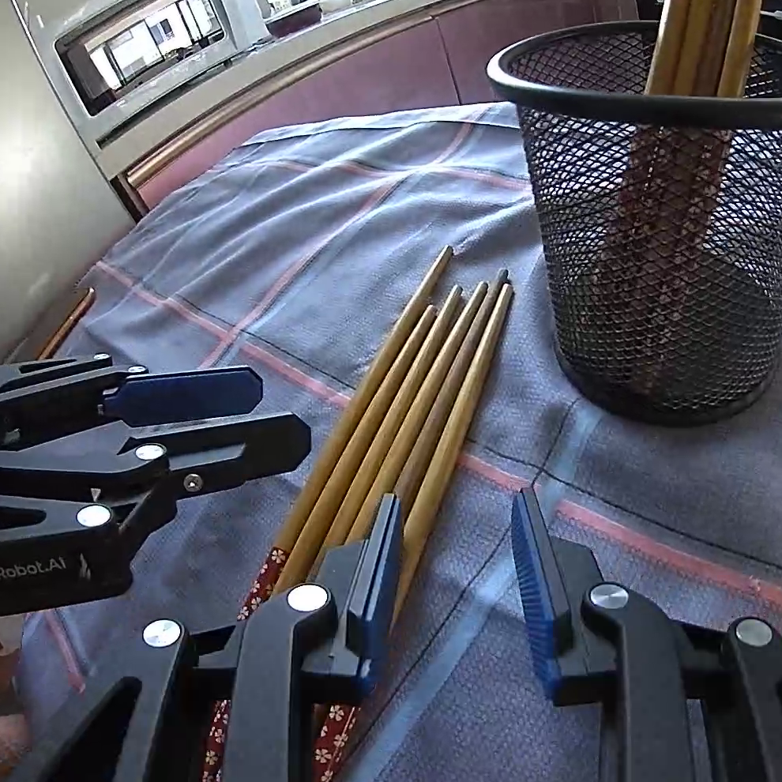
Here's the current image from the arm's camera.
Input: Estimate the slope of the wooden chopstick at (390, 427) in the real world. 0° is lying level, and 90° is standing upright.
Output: 3 deg.
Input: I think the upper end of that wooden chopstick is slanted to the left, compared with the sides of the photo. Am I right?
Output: No.
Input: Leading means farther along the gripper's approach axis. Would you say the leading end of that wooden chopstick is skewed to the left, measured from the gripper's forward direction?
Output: No.
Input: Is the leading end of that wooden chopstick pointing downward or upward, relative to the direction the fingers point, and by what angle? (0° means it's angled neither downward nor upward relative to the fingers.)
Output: Upward by 39 deg.
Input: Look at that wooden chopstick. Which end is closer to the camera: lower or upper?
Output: The lower end.
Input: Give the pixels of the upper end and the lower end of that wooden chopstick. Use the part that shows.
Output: (462, 289) and (320, 566)
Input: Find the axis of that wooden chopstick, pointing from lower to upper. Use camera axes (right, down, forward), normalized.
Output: (0.41, -0.76, 0.50)
